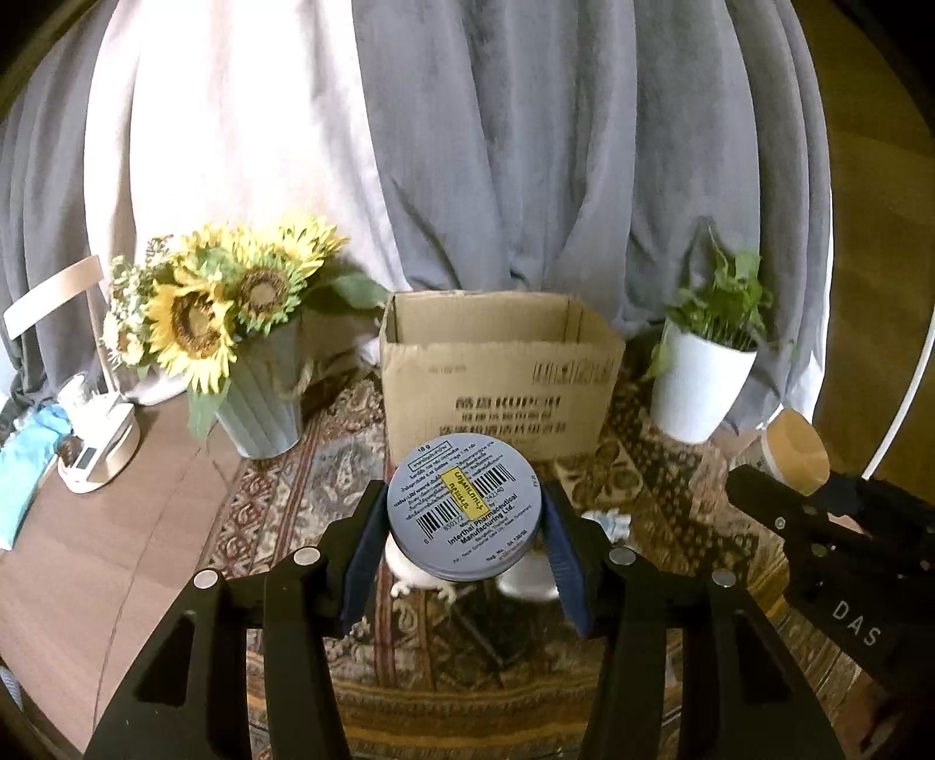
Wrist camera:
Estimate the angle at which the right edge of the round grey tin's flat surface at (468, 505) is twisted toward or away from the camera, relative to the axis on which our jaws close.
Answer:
2° toward the camera
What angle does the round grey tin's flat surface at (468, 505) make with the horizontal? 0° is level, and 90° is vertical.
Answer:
15°
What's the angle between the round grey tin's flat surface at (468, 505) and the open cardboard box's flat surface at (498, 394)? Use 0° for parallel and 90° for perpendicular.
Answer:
78°
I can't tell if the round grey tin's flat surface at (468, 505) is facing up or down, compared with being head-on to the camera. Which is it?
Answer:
Up
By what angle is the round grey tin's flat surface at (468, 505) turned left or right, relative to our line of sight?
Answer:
0°
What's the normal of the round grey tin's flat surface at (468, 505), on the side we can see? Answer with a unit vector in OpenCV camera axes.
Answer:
(-0.01, -0.69, -0.72)
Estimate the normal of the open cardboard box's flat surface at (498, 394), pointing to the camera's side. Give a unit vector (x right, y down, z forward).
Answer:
(0.10, 0.55, -0.83)
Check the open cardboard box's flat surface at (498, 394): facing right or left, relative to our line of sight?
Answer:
Right
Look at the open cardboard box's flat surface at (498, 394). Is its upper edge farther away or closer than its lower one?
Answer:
Closer
